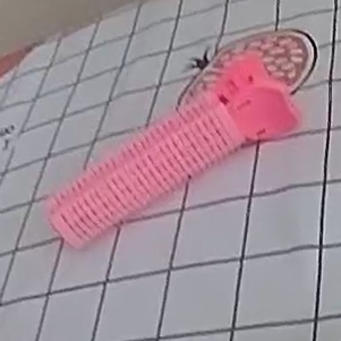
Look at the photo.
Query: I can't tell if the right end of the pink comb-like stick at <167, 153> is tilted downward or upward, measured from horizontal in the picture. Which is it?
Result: Up.
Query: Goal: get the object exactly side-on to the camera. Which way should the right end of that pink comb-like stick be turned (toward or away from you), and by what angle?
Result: Turn it away from me by 3°.
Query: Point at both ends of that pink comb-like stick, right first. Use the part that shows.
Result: <282, 81> and <57, 232>
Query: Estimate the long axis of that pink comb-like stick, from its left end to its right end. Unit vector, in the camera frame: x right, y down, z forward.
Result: x=0.82, y=-0.57, z=-0.07
